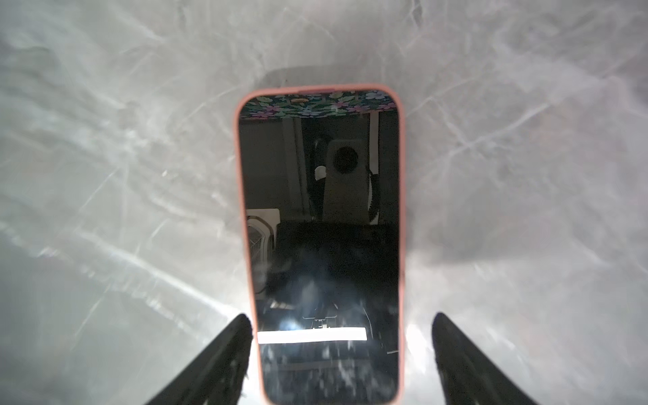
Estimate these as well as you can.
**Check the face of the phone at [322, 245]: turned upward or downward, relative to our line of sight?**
Downward.

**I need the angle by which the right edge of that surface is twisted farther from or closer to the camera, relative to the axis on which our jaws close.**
1° closer to the camera.

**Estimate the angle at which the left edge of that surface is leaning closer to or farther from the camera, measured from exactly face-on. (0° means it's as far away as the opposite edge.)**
5° farther from the camera.

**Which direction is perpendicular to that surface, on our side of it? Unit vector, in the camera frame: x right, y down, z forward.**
[-0.07, 0.13, -0.99]

